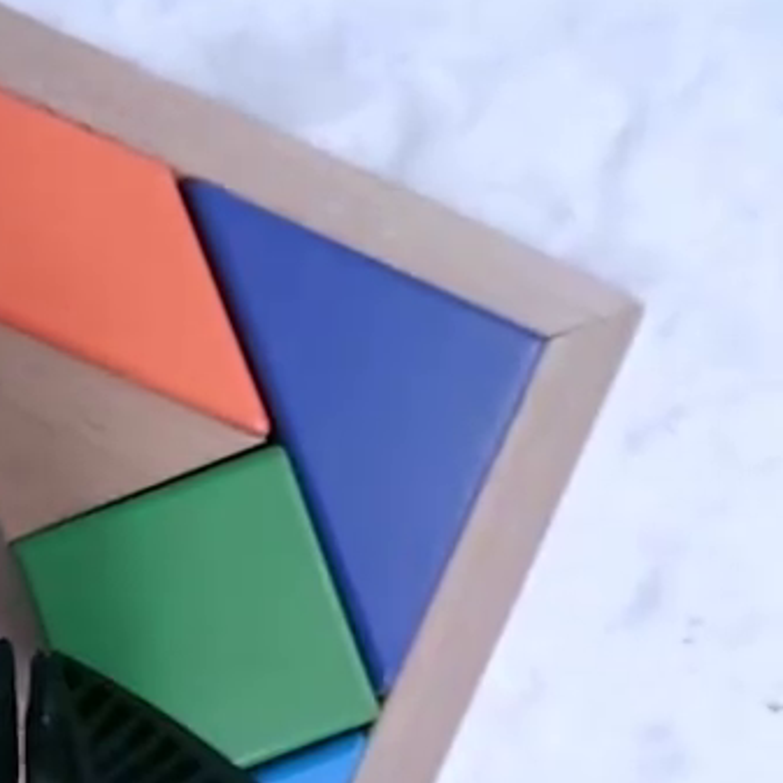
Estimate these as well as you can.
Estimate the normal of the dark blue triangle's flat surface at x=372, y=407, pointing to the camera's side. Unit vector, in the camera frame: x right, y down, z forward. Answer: (0.36, -0.08, -0.93)
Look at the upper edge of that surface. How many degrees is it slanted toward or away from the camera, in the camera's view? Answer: Away by 4°
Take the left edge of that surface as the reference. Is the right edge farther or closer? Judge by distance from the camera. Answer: Farther
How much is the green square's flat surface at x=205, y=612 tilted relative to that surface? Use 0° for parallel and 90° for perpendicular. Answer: 3°
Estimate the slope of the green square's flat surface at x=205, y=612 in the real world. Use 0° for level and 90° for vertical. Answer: 2°
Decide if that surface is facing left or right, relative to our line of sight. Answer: Right
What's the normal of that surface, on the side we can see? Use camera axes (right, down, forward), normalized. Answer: (0.31, -0.07, -0.95)
